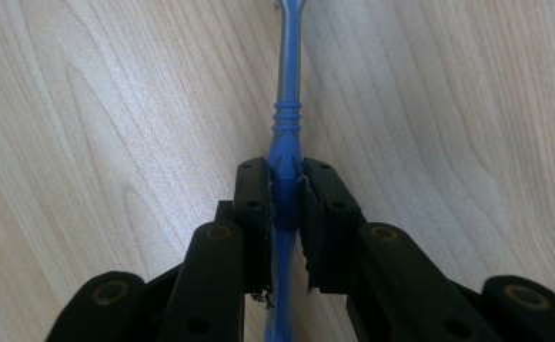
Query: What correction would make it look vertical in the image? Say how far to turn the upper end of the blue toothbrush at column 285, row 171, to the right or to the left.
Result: Turn it to the left by 1°.
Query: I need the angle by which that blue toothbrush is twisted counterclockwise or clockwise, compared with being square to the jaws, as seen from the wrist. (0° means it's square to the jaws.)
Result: 0°.
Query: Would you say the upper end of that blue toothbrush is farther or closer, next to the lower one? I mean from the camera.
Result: Closer.
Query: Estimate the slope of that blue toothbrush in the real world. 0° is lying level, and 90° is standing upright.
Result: 2°.
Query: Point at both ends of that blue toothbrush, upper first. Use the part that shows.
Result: column 289, row 0 and column 281, row 341
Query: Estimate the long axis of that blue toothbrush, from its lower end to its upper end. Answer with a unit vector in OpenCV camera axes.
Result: x=0.02, y=-0.99, z=-0.15
